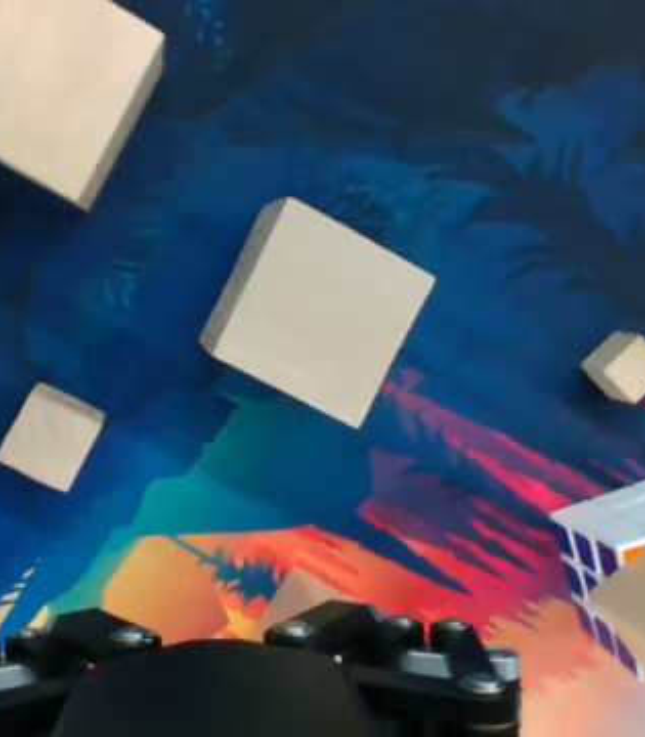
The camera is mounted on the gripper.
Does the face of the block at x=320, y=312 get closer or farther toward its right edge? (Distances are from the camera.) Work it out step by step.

Normal (right, down, forward): x=0.19, y=0.11, z=-0.98
Result: farther

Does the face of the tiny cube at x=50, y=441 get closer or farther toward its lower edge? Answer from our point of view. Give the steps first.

Normal (right, down, forward): x=0.21, y=0.09, z=-0.97
Result: farther

